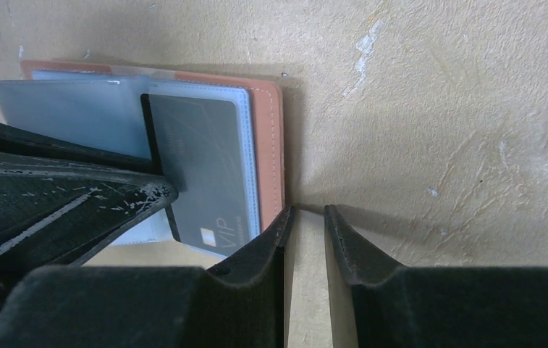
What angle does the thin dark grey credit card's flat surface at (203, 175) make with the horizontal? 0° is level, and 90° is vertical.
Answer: 4°
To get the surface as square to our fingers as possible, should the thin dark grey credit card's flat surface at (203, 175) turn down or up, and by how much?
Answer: Turn it 26° down
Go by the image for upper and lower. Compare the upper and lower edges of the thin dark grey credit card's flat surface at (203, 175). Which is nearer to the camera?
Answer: Upper
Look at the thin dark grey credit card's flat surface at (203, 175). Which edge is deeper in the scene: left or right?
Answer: Left
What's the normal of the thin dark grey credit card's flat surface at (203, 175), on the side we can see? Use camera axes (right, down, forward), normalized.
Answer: (-0.39, 0.40, -0.83)
